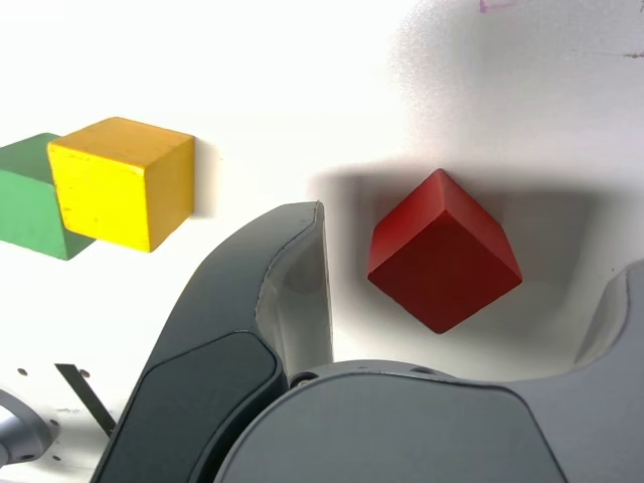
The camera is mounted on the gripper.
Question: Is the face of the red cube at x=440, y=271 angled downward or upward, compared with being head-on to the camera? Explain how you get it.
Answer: Normal (right, down, forward): x=-0.21, y=0.49, z=-0.85
Result: Downward.

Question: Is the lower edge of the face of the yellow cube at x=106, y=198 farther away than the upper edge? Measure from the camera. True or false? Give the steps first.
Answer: Normal (right, down, forward): x=-0.19, y=0.51, z=-0.84
Result: True.

